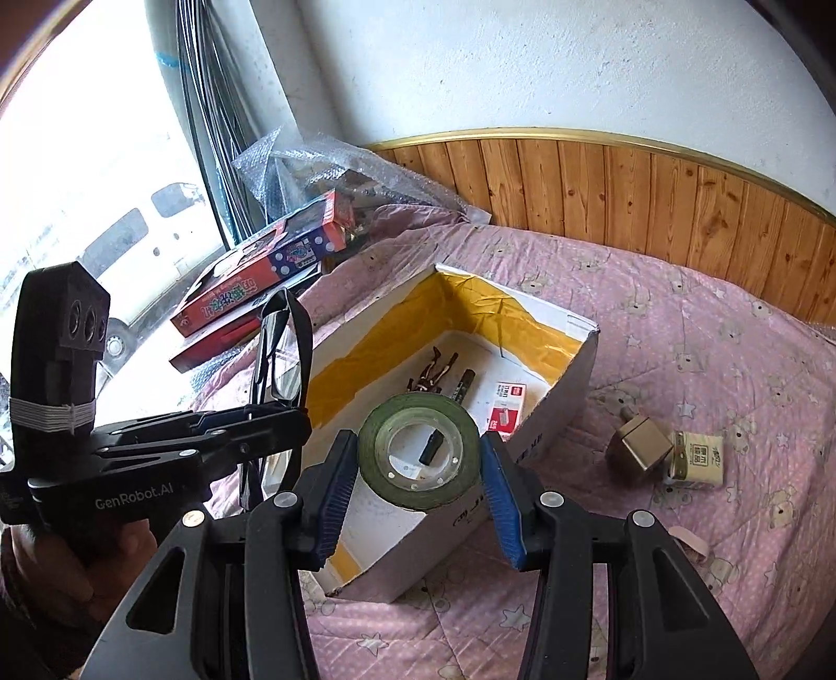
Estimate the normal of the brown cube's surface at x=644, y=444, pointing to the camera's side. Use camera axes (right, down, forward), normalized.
[-0.27, -0.70, -0.66]
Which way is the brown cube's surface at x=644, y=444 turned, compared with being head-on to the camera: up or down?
Up.
